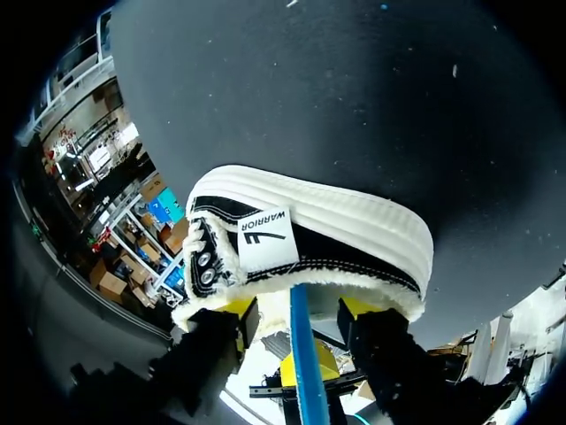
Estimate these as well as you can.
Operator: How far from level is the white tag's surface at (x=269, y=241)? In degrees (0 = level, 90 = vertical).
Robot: 71°
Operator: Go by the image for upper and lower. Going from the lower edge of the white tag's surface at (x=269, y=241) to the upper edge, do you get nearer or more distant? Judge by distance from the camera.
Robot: More distant
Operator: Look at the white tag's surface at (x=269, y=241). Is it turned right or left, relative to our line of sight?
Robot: Left
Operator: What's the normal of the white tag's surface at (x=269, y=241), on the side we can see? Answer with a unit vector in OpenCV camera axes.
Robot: [-0.39, -0.46, -0.79]
